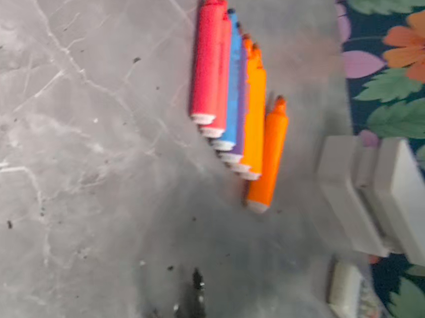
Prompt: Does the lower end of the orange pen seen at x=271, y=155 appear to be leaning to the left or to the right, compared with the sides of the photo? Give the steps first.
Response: Ends: lower x=258, y=213; upper x=283, y=96
Result: left

